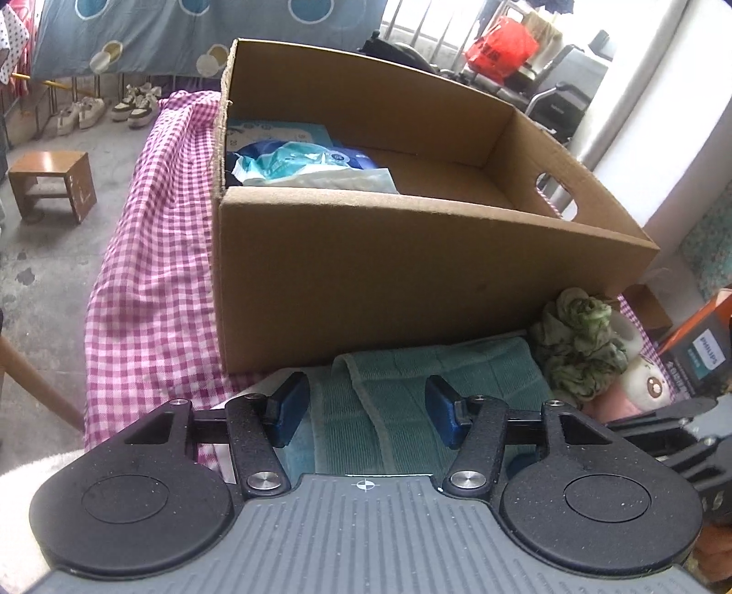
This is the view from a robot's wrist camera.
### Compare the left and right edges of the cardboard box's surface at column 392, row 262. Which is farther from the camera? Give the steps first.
Normal (right, down, forward): (0.29, 0.77, -0.57)
Result: The right edge

